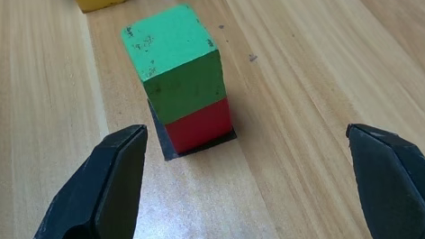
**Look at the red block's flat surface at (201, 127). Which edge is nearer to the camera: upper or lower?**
Upper

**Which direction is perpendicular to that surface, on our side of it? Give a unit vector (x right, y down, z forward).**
x=0.40, y=0.74, z=-0.54

